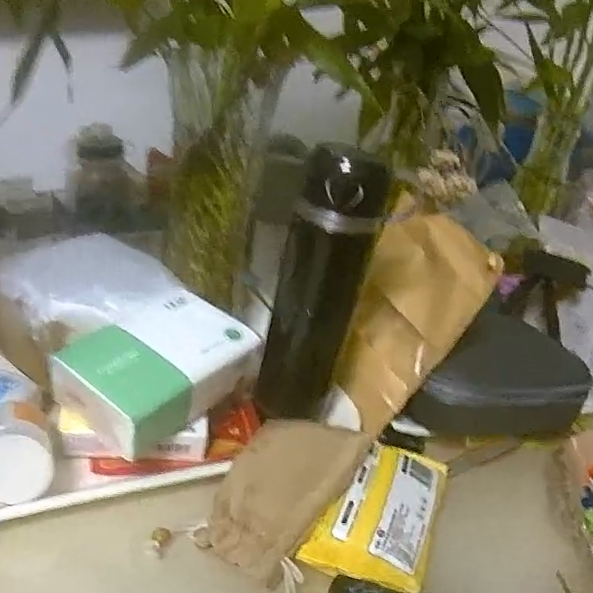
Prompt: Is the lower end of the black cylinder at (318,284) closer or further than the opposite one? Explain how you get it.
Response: Ends: lower (281,422); upper (353,147)
Axis, upper to lower (right, down, forward): (-0.22, 0.88, 0.43)
Result: further

